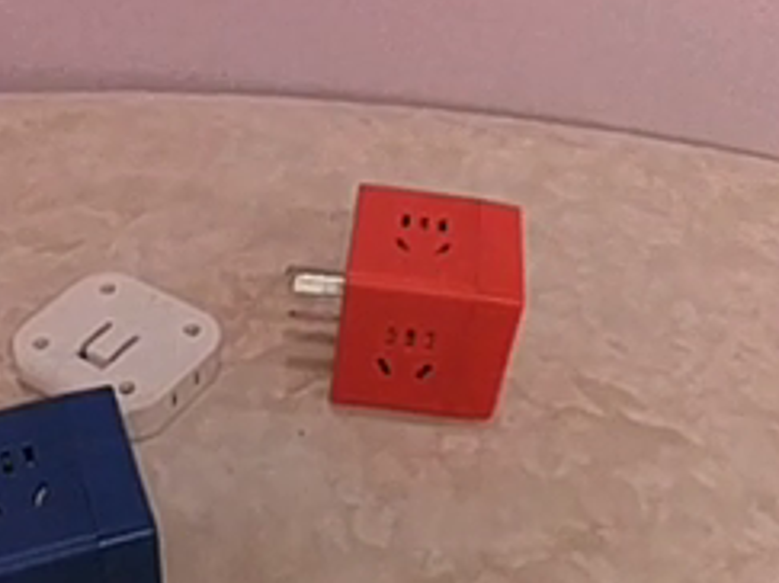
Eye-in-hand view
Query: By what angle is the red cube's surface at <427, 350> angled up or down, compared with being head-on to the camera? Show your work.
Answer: Normal (right, down, forward): [-0.06, 0.62, -0.78]
Result: 41 deg down
